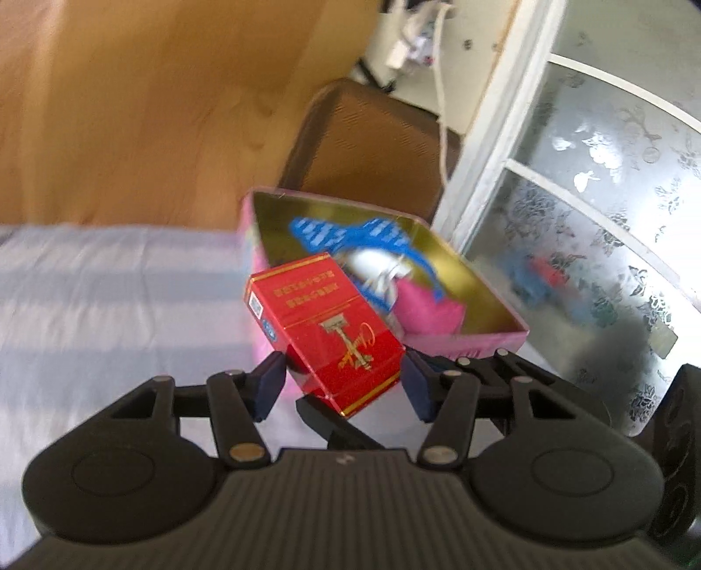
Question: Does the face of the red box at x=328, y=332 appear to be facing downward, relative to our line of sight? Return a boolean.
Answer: False

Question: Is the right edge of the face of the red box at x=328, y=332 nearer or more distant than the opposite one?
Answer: More distant

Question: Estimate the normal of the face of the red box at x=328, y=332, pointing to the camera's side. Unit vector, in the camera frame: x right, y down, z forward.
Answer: [0.32, -0.64, -0.69]

